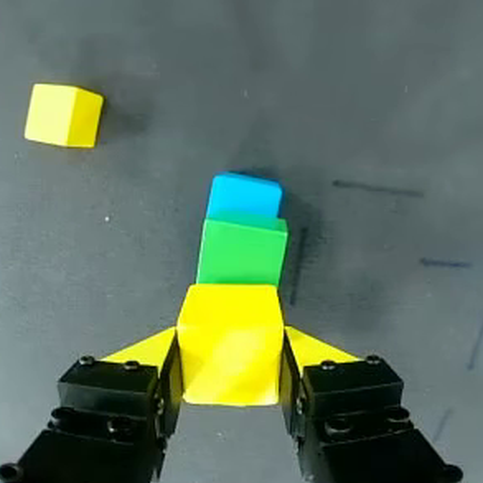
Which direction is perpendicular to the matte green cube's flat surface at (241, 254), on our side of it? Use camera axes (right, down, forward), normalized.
[-0.11, 0.24, -0.96]

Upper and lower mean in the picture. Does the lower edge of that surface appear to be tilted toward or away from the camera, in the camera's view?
Away

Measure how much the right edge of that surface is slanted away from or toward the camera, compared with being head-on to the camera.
7° toward

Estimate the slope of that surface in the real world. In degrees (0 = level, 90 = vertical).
1°

